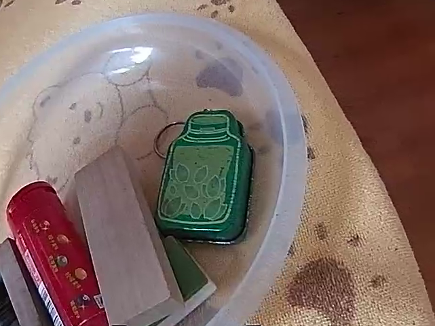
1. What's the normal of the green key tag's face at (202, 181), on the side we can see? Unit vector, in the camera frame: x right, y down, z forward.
x=-0.30, y=-0.48, z=-0.83
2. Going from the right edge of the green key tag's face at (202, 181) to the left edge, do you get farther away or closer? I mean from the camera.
farther away
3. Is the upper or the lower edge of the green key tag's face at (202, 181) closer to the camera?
lower
